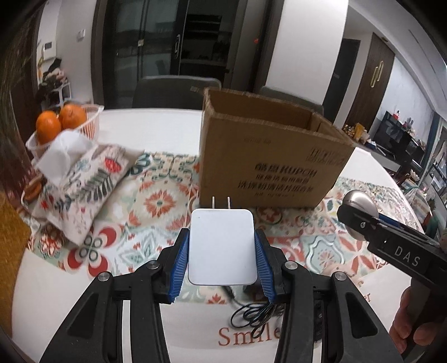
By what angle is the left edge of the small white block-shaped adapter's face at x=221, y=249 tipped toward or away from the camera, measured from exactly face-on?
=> toward by 6 degrees
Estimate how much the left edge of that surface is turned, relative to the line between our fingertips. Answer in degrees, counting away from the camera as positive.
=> -5
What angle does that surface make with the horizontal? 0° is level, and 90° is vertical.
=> 16 degrees
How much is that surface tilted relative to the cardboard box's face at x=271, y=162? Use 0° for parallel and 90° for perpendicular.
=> 76 degrees
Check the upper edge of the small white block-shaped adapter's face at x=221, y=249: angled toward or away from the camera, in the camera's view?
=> away
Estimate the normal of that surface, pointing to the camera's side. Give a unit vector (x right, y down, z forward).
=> (0.11, -0.52, -0.85)
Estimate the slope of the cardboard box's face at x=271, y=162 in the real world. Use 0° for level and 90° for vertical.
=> 89 degrees
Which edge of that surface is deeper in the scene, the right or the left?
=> right
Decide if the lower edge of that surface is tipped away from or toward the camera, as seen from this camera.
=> away
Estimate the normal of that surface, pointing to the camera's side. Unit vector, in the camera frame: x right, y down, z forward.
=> (0.09, 0.70, -0.71)
